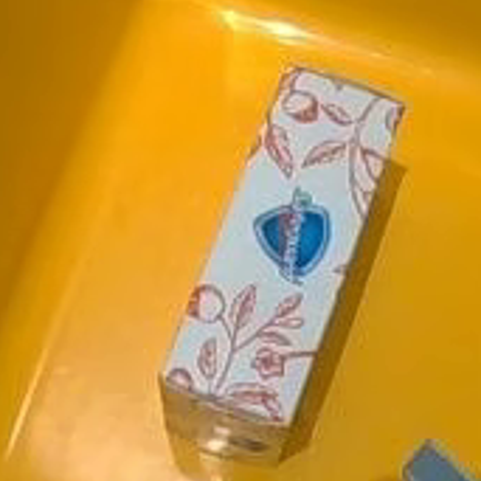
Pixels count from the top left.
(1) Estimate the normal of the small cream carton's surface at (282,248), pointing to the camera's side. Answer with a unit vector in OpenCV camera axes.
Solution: x=0.00, y=-0.36, z=-0.93
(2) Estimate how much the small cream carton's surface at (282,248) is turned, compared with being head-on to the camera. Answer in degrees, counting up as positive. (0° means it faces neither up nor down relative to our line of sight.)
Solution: 21
